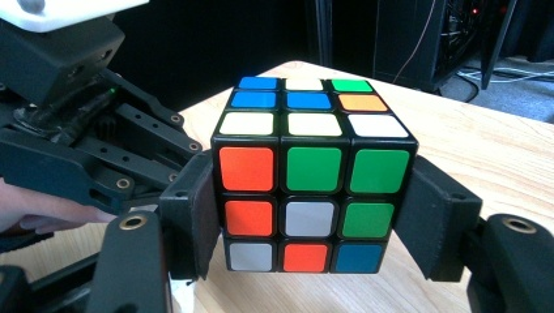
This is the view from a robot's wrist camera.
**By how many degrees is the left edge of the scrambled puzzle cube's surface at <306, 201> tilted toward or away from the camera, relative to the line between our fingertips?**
away by 1 degree

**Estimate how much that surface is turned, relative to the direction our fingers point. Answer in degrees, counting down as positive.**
11

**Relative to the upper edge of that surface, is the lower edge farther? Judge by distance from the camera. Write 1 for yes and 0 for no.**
1

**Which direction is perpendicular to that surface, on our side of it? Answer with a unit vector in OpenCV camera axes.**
(-0.01, 0.47, -0.88)

